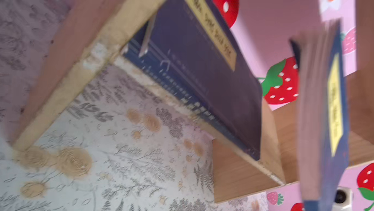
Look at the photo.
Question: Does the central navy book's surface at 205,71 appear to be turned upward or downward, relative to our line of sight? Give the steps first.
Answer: Normal (right, down, forward): x=0.71, y=-0.31, z=-0.63
Result: up

